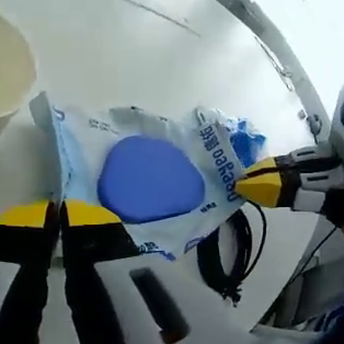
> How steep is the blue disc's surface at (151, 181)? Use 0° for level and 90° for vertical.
2 degrees
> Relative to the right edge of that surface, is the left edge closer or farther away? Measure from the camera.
closer
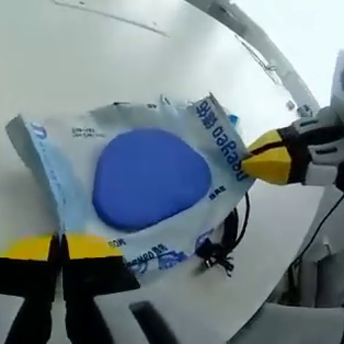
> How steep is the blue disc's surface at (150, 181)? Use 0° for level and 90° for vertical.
10 degrees
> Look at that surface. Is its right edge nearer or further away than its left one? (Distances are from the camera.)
further away
